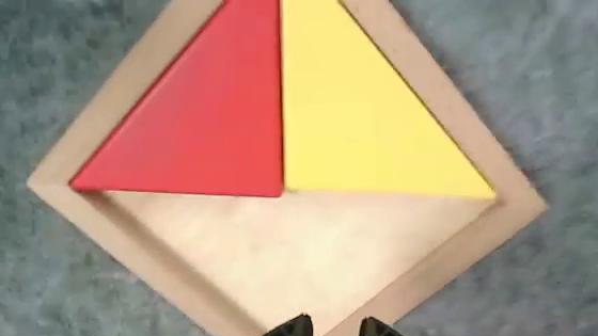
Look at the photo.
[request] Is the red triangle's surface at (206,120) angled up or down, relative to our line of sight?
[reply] Down.
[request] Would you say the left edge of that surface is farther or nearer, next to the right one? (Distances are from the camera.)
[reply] Farther.
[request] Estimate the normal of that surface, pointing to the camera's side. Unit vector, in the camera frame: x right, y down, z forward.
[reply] [-0.10, 0.25, -0.96]
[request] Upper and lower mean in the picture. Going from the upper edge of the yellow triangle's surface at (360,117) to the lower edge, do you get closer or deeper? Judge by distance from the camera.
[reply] Deeper.
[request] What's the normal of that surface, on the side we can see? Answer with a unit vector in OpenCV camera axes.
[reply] [-0.09, 0.26, -0.96]
